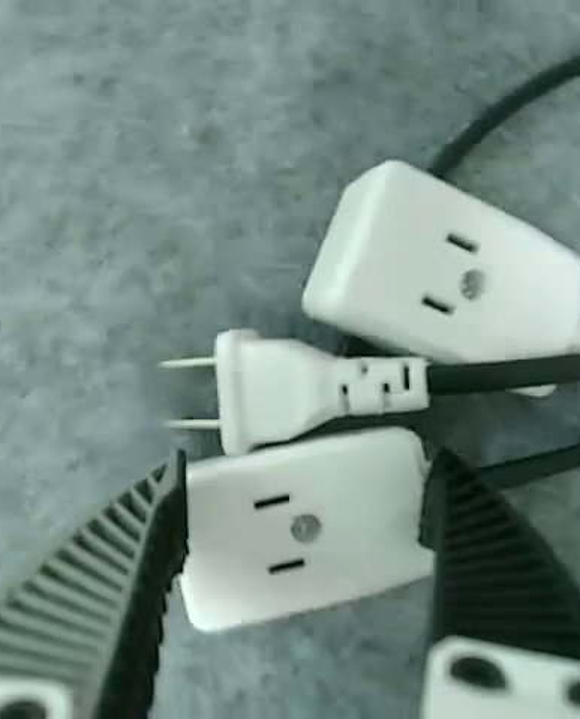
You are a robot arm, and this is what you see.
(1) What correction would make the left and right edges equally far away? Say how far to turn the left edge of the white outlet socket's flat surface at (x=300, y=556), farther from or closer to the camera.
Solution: turn it 3 degrees farther from the camera
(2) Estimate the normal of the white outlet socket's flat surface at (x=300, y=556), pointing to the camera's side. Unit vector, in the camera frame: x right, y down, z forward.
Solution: x=0.04, y=-0.01, z=-1.00
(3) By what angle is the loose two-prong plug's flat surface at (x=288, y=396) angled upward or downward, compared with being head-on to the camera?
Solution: 4 degrees downward
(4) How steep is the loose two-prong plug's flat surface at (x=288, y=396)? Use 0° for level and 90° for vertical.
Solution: 12 degrees
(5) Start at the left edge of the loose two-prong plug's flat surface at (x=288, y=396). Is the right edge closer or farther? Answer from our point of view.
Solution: closer
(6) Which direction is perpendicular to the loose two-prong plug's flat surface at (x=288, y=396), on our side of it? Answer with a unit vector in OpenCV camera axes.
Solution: x=-0.17, y=0.01, z=-0.99
